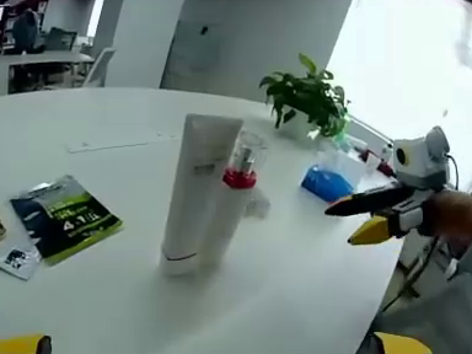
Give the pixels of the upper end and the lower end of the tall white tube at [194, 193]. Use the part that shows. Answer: [216, 112] and [175, 275]
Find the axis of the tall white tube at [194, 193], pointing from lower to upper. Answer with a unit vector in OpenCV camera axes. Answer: x=0.29, y=-0.87, z=-0.41
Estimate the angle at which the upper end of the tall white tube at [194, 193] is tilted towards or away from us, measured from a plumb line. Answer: Away from us by 1°
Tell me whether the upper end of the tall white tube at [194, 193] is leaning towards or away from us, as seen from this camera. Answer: Towards us
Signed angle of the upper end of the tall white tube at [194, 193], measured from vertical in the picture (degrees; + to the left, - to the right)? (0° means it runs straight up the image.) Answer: -14
